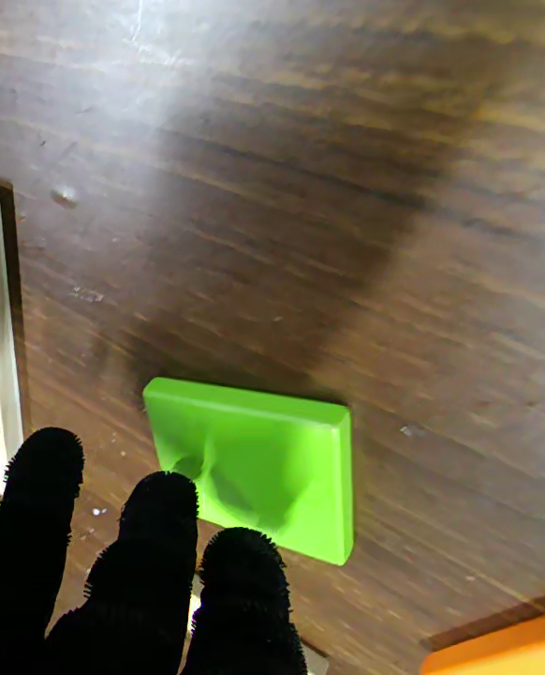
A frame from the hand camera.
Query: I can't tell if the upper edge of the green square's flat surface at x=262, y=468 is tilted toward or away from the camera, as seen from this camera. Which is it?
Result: toward
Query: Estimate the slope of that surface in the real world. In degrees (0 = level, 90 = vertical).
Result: 1 degree
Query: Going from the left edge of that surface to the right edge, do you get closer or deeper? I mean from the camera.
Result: closer
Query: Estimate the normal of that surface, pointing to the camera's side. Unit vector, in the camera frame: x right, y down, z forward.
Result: x=-0.36, y=0.53, z=-0.77
